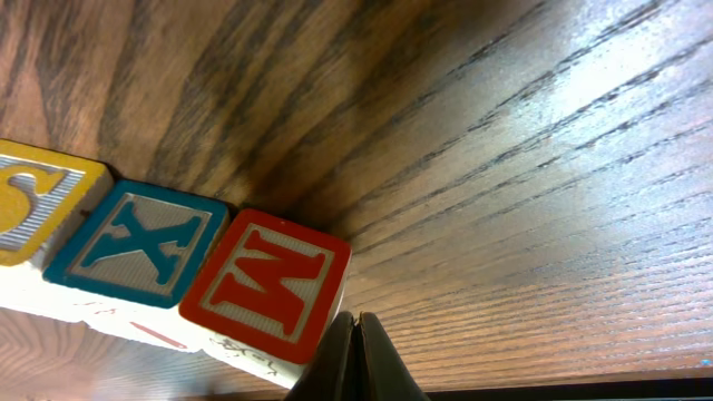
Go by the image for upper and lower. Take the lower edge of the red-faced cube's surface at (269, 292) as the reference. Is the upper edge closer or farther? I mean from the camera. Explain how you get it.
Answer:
Normal (right, down, forward): (0.16, -0.57, -0.81)
Result: farther
